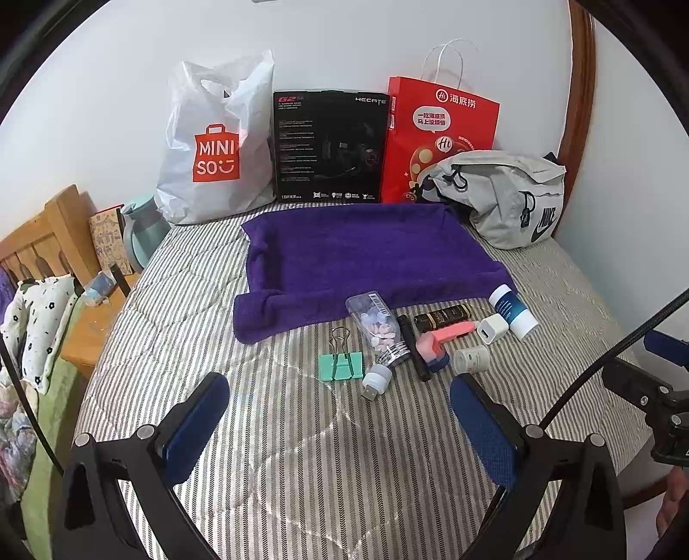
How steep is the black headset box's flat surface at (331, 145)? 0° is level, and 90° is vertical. 89 deg
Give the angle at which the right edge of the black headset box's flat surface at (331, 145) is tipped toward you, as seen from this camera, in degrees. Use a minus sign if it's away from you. -2
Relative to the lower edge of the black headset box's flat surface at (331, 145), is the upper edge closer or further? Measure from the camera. closer
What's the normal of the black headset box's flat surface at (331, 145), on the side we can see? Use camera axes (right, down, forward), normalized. (0.07, 0.66, -0.75)
